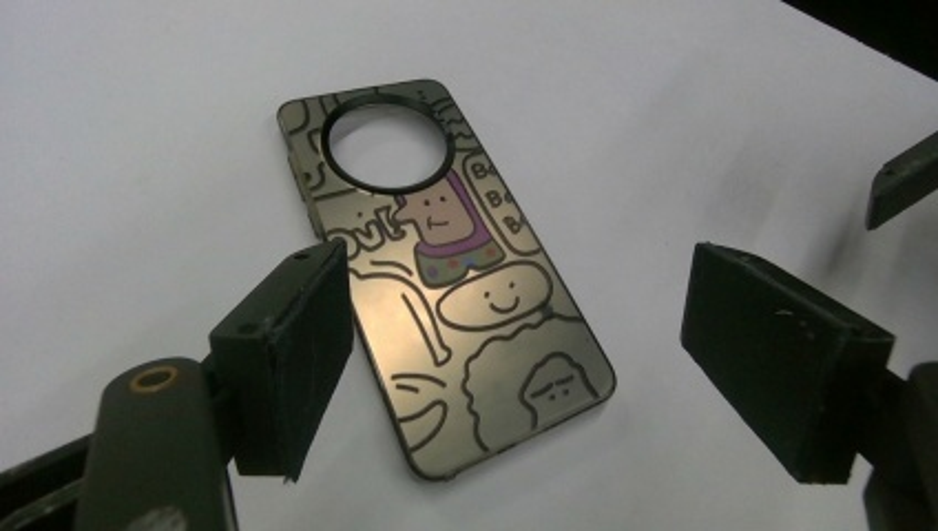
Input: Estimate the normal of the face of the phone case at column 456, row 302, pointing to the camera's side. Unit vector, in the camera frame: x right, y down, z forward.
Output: x=0.18, y=-0.49, z=-0.85
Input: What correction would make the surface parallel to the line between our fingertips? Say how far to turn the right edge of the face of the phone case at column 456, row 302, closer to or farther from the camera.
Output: Turn it 10 degrees closer to the camera
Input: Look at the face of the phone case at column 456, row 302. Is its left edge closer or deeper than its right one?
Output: Closer
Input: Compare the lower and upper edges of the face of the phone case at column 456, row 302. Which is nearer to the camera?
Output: The lower edge
